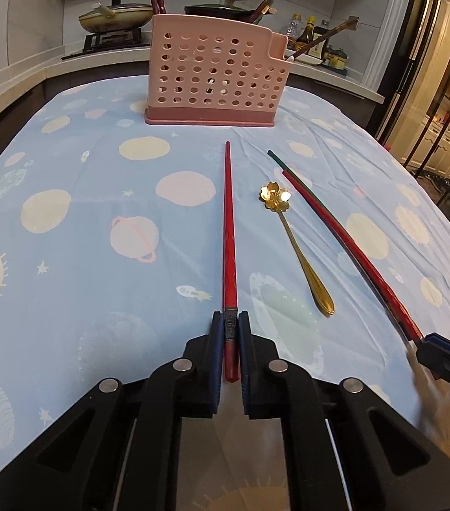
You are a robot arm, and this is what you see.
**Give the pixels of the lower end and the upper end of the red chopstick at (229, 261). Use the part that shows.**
(231, 381) and (227, 141)

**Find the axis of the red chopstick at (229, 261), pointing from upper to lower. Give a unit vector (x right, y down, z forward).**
[0.00, 0.78, -0.63]

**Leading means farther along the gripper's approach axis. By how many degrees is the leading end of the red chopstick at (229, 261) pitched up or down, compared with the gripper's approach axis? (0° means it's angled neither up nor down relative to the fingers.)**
36 degrees up

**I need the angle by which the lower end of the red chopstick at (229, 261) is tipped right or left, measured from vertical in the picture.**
1 degree right

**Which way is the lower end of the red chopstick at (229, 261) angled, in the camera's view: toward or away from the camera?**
toward

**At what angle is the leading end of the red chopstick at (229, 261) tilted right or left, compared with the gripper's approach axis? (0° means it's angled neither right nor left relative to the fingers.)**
1 degree left

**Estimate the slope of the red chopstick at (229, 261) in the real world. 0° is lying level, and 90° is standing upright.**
3 degrees

